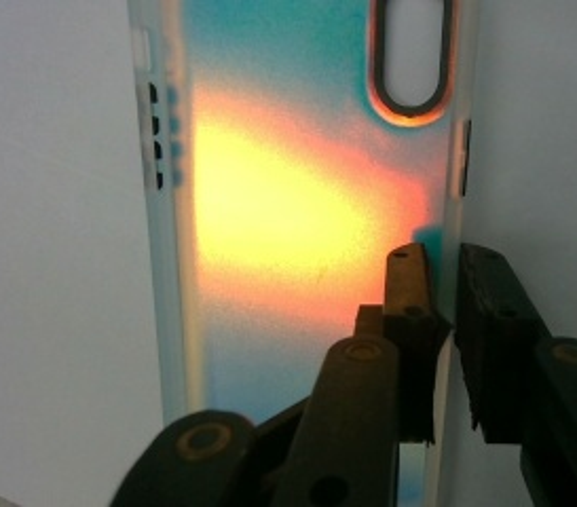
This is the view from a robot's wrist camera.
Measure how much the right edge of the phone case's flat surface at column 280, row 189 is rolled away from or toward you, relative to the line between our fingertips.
Toward by 10 deg.
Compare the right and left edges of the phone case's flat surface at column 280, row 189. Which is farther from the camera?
Left.
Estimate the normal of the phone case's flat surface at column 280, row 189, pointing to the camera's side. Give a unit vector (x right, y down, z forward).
[-0.40, 0.24, -0.89]
